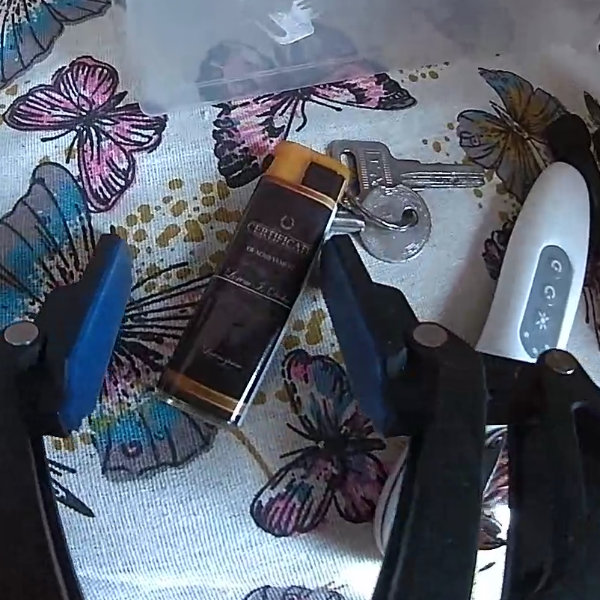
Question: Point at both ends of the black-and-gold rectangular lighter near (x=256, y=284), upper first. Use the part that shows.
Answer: (x=315, y=150) and (x=192, y=413)

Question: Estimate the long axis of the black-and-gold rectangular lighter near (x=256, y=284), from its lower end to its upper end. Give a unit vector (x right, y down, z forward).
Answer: [0.36, -0.90, 0.26]

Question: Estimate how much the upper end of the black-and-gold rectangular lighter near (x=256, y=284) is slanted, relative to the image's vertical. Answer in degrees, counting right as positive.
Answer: 25

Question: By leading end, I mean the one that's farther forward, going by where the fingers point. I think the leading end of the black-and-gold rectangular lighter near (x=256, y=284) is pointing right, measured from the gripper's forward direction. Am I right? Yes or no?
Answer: Yes

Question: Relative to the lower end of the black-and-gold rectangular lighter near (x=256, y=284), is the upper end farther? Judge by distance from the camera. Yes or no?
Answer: Yes

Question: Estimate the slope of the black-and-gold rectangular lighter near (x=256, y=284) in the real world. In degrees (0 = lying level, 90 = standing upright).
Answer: 3 deg

